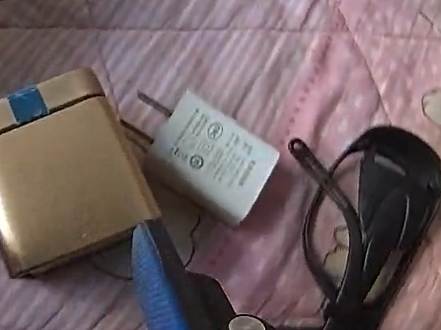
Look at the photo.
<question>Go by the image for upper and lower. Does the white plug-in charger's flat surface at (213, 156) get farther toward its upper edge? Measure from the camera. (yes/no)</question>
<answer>Yes.</answer>
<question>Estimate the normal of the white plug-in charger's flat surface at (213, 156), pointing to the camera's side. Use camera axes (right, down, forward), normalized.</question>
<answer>[0.23, -0.21, -0.95]</answer>
